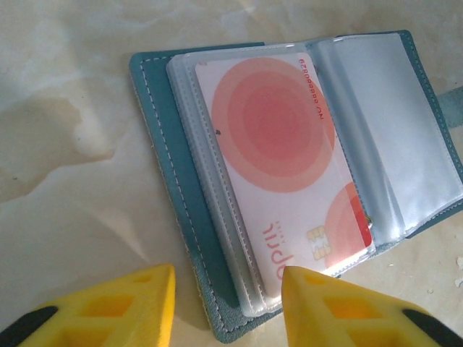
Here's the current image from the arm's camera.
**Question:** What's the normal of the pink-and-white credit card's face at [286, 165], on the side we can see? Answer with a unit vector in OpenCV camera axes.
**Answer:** [0.37, -0.17, -0.91]

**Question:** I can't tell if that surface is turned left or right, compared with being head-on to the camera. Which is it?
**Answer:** Right

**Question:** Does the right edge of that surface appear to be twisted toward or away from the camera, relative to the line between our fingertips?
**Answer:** Away

